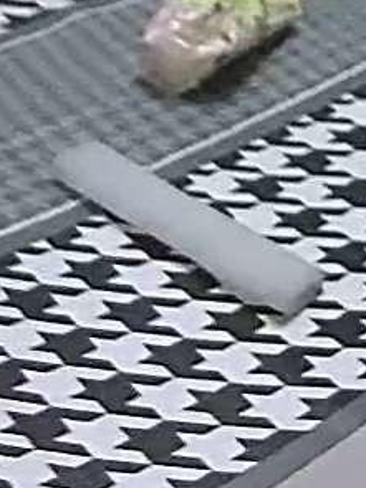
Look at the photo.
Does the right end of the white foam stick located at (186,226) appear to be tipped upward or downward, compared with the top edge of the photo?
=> Down.
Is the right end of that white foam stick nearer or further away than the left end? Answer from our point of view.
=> Nearer.
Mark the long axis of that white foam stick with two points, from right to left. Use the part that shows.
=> (311,300) and (62,148)
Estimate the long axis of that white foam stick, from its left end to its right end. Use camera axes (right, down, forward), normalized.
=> [0.75, 0.48, -0.46]
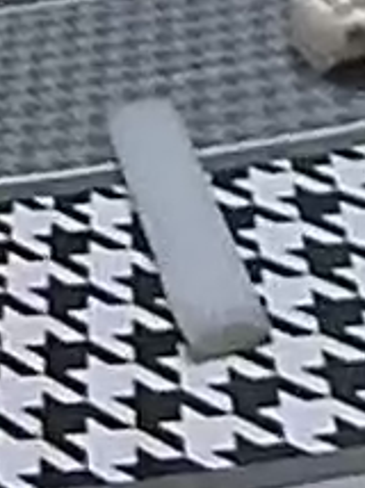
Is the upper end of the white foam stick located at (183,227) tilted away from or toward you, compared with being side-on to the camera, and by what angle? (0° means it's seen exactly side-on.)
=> 51 degrees away.
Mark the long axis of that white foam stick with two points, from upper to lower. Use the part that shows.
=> (135,100) and (235,352)
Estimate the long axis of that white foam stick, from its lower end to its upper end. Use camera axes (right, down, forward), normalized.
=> [-0.22, -0.60, 0.77]
